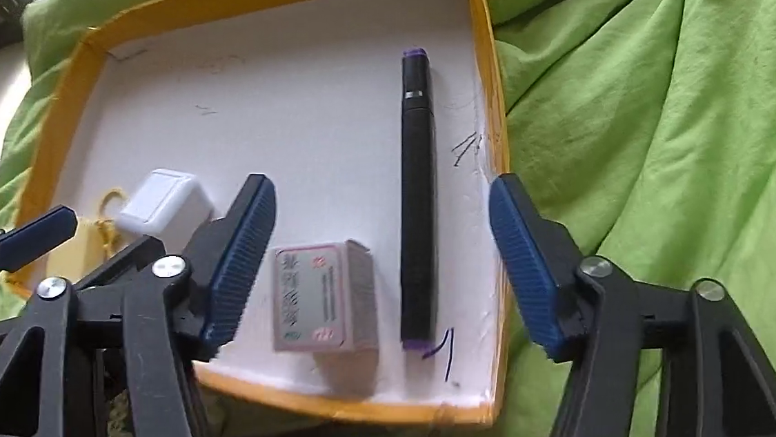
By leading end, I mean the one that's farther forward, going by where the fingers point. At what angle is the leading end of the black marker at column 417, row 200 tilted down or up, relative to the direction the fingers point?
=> 42 degrees up
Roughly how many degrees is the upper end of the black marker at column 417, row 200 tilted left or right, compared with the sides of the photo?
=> 0 degrees
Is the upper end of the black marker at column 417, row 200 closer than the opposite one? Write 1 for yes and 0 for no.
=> 0
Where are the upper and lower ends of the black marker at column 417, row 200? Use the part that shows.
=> column 415, row 48 and column 417, row 349
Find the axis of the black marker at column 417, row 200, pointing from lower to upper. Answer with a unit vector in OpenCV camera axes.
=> (0.02, -0.97, 0.24)
